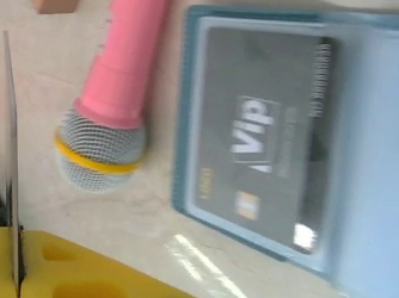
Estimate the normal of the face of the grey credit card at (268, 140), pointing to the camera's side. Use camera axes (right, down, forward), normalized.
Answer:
[-0.59, 0.21, -0.78]
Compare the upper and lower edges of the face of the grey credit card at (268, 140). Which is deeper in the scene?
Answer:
Lower
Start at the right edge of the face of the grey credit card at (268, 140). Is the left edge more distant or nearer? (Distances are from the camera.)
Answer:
More distant
